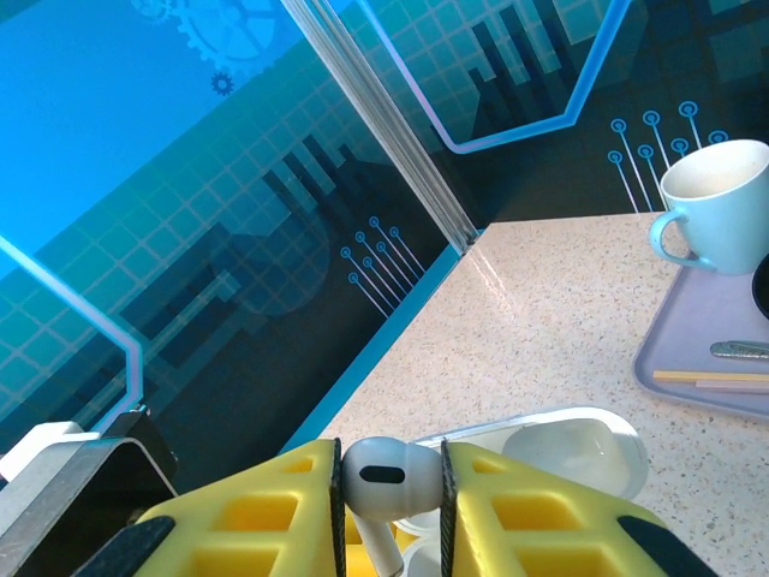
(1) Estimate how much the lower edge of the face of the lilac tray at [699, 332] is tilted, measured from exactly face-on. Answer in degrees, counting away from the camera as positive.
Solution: -41
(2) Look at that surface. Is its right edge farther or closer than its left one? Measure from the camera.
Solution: Closer.
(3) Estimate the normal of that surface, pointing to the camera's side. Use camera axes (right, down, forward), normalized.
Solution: x=-0.57, y=-0.70, z=-0.43
